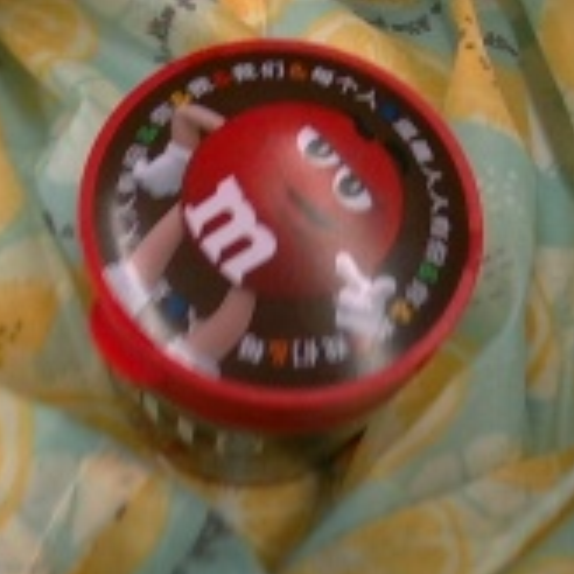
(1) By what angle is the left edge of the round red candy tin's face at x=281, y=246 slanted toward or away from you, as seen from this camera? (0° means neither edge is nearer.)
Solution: Toward by 8°
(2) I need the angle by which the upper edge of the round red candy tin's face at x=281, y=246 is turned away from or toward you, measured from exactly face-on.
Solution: Away by 27°
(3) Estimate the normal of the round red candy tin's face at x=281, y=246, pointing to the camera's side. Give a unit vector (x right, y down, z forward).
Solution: [0.13, -0.40, -0.91]
